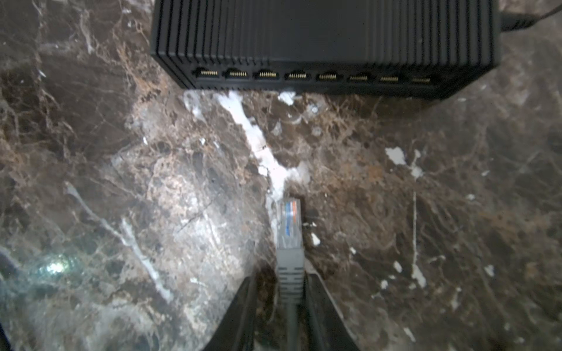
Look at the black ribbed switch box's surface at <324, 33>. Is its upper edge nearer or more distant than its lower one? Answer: More distant
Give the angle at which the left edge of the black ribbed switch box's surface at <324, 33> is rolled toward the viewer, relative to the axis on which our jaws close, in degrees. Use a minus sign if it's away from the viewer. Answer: -3
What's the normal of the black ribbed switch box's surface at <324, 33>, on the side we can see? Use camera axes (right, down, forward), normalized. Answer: x=-0.04, y=-0.07, z=-1.00
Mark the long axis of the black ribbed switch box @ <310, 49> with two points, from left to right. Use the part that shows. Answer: <149, 46> and <503, 52>
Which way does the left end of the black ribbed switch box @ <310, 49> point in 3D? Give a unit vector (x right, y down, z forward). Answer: x=-1.00, y=-0.04, z=0.04
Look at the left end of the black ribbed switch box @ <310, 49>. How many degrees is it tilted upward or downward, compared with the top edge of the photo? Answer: Upward by 1°
